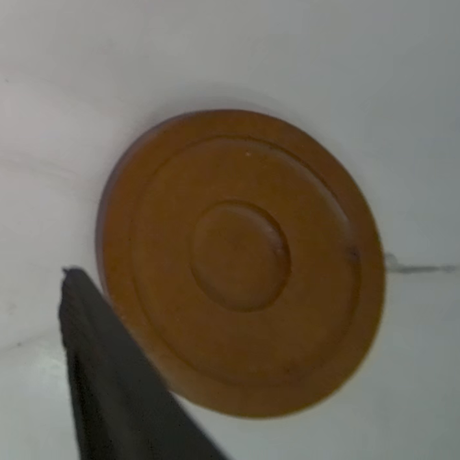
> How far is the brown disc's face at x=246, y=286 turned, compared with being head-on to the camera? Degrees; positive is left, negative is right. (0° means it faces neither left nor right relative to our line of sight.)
-26
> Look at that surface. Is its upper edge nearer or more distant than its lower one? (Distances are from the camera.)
nearer
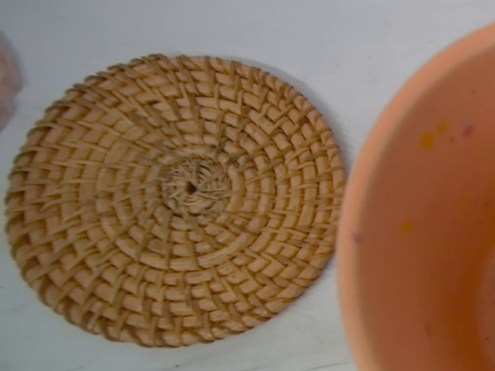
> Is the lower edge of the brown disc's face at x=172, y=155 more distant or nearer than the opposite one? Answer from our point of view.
nearer
